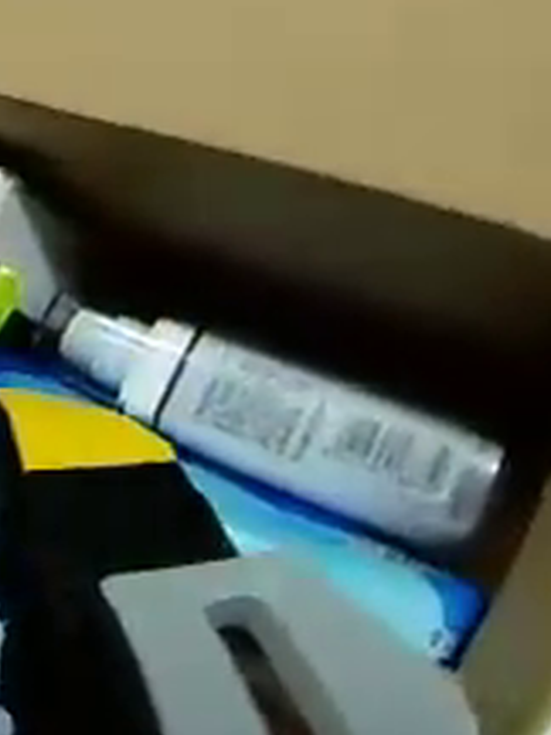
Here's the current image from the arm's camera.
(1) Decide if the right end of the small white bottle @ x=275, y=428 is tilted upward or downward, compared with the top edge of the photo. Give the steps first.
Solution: Ends: right x=481, y=518; left x=66, y=324
Result: Down
